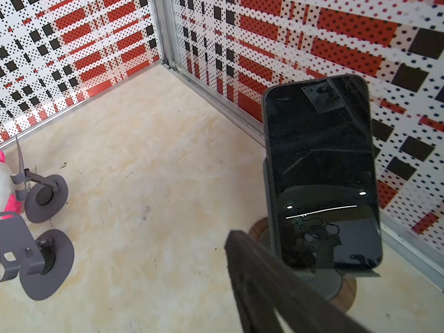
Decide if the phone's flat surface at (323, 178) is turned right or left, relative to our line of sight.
right
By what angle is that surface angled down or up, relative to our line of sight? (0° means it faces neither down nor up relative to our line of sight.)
17 deg down
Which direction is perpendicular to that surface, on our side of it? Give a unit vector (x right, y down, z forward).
x=0.15, y=0.26, z=-0.96
